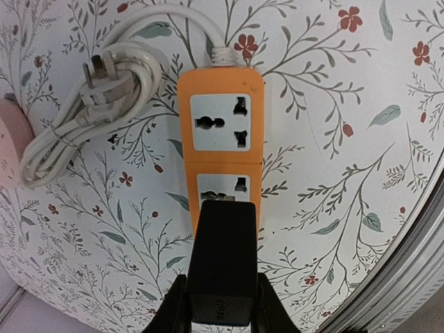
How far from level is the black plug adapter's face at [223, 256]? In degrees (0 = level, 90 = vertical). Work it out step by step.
Normal (right, down, forward): x=0.01, y=-0.81, z=-0.58
Up: x=-0.14, y=0.44, z=-0.89
Result: 81°
